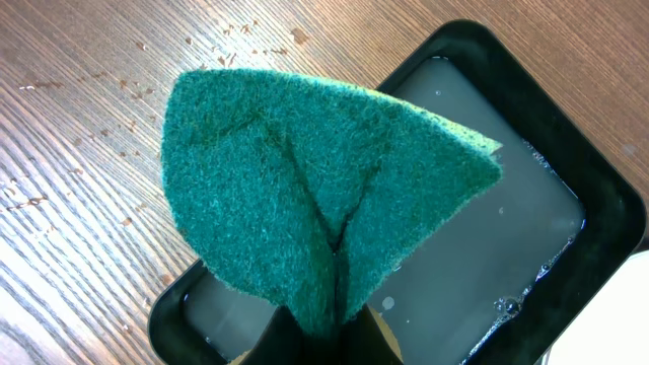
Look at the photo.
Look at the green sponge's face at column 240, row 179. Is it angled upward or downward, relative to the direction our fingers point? up
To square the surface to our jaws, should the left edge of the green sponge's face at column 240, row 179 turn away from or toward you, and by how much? turn it 9 degrees toward me
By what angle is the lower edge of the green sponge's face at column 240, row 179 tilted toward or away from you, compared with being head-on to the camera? 8 degrees away
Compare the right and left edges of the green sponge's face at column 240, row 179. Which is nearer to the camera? right
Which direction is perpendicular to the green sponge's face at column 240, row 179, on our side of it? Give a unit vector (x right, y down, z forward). (-0.15, 0.13, -0.98)
